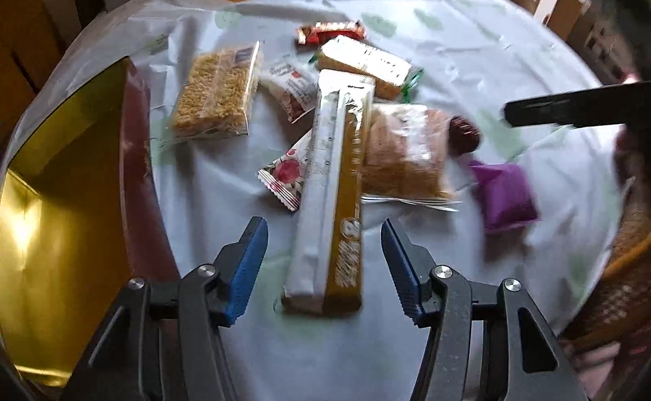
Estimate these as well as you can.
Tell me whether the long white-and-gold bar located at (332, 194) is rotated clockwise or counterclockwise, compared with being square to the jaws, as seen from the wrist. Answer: clockwise
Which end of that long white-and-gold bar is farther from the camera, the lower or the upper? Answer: upper
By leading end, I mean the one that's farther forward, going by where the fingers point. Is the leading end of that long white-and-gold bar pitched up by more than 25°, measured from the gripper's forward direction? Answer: yes
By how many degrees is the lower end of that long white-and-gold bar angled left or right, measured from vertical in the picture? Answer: left by 6°
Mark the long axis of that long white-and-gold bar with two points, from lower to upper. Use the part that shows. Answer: (318, 317) and (344, 71)
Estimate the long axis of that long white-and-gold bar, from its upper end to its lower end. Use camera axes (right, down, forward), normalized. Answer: (-0.11, 0.94, -0.31)
